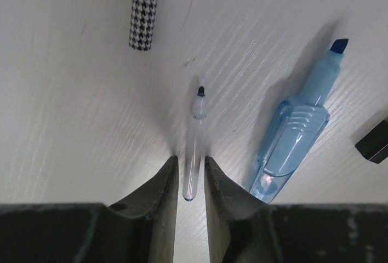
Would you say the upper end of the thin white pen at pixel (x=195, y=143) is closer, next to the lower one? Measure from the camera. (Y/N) Y
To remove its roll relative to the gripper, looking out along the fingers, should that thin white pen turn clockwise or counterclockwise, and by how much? Turn it CCW by 5 degrees
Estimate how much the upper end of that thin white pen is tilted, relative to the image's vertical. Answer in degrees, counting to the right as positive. 6
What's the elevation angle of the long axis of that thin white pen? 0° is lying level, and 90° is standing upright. 3 degrees
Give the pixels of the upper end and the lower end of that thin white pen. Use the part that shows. (x=201, y=86) and (x=188, y=200)
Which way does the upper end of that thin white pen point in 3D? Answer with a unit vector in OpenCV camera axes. x=0.08, y=-0.80, z=-0.59
